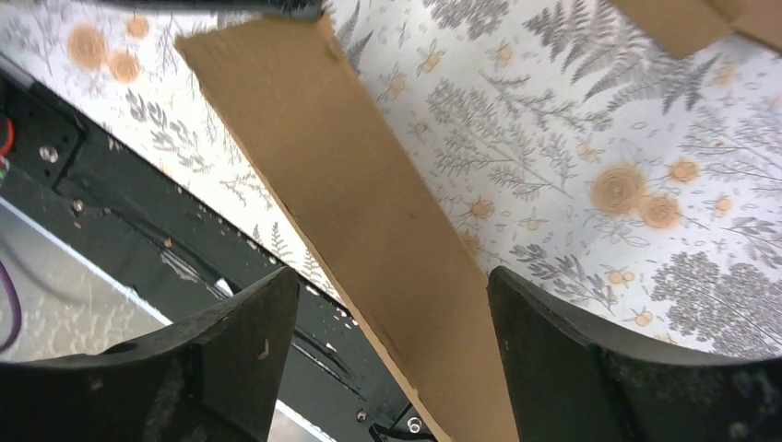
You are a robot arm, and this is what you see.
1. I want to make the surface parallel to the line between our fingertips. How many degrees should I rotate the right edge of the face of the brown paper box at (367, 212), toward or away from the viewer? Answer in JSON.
{"turn": "toward", "degrees": 27}
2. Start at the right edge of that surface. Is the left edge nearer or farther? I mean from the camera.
nearer
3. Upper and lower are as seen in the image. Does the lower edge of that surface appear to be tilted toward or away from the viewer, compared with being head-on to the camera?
toward
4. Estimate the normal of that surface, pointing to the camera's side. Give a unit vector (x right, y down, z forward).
[0.44, -0.24, -0.87]
